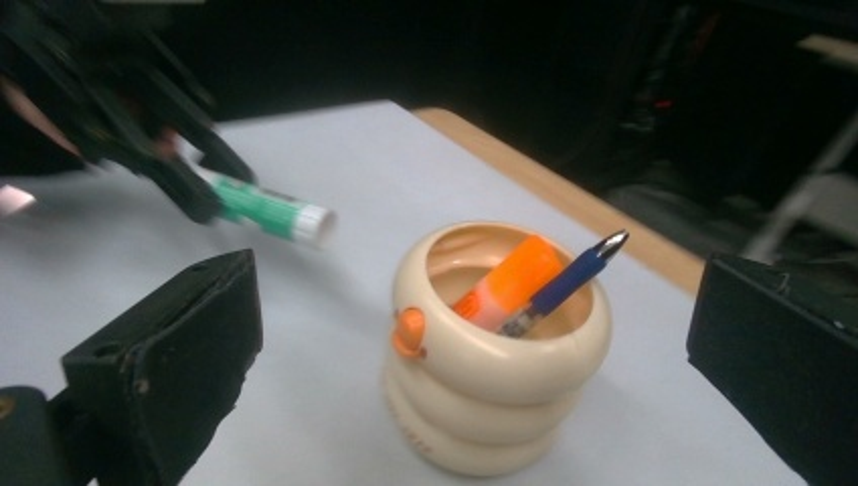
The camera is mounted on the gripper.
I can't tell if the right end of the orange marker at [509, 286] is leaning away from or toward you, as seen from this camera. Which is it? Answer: toward
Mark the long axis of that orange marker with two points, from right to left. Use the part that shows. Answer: [552, 248] and [466, 323]
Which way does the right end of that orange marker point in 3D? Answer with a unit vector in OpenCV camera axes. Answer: x=0.70, y=-0.67, z=-0.23
